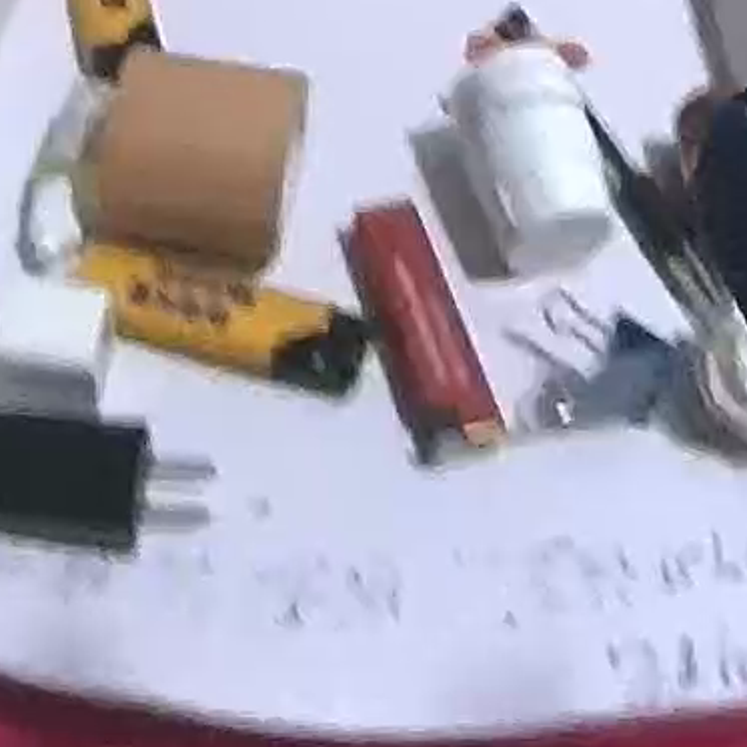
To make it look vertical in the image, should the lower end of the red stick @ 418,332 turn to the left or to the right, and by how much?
Turn it 21° to the left.

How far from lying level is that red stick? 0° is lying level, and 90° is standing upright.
3°.

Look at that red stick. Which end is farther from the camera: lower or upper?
The upper end.

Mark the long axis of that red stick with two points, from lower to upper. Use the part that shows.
467,458 and 369,205

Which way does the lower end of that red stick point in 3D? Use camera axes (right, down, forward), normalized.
[0.29, 0.84, -0.47]

